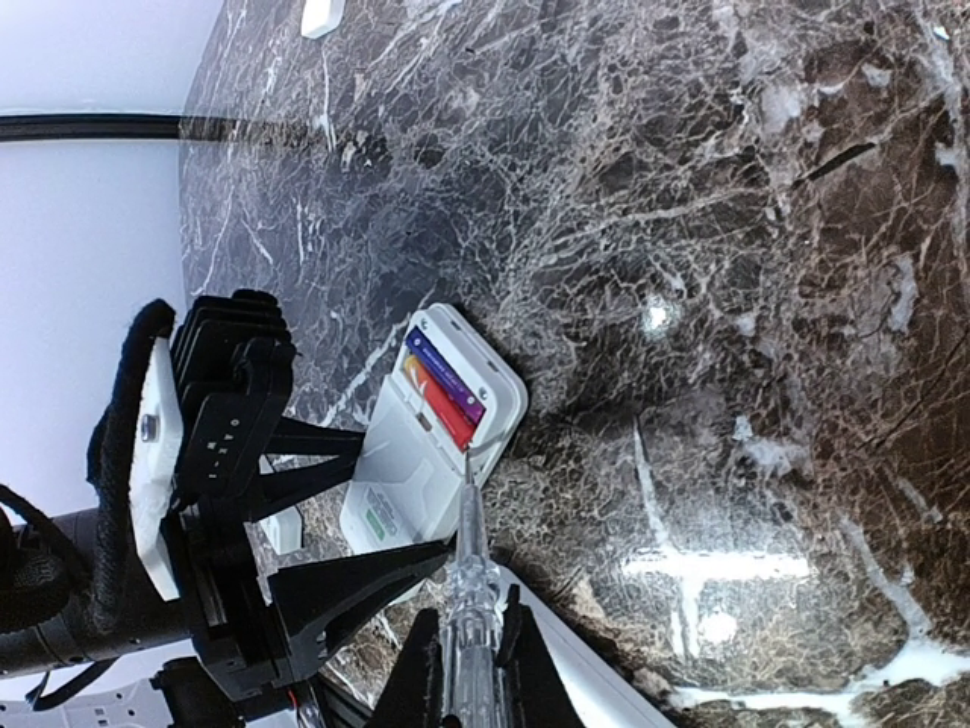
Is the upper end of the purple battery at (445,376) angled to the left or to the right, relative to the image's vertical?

Left

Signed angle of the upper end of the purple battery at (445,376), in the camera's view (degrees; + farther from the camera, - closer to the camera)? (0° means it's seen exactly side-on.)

33

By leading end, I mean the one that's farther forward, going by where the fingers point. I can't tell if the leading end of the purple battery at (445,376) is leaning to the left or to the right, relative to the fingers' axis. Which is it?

Left

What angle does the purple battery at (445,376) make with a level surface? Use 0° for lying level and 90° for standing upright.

1 deg

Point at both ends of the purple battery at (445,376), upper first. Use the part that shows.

(408,332) and (482,420)

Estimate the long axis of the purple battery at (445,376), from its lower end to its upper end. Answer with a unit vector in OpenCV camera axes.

(-0.58, -0.64, 0.51)

